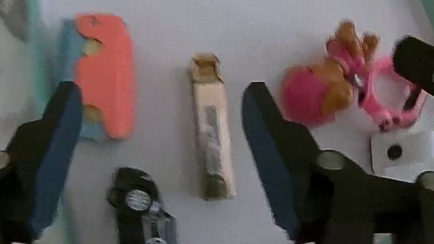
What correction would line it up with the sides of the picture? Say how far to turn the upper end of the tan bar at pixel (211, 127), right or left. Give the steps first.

Ends: upper (202, 54); lower (219, 200)
Result: turn it 7° right

